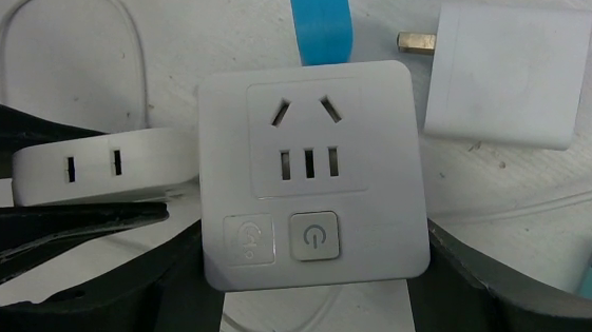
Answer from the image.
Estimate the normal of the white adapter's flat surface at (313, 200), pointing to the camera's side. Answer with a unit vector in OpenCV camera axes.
x=-0.07, y=-0.10, z=-0.99
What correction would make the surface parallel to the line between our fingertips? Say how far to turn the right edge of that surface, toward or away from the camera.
0°
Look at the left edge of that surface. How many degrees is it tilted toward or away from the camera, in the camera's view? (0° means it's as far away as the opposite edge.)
1° away from the camera
